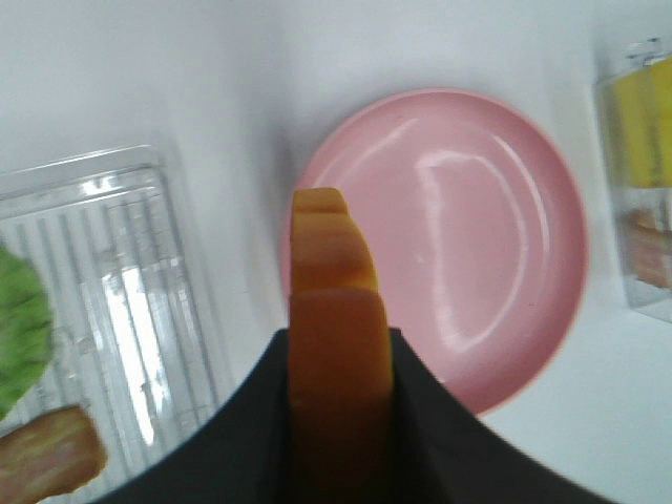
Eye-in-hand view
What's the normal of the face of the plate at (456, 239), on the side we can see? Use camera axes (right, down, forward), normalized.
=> x=0.24, y=0.09, z=-0.97
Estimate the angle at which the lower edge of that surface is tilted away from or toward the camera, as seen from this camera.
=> away by 4 degrees
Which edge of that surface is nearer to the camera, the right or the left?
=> left
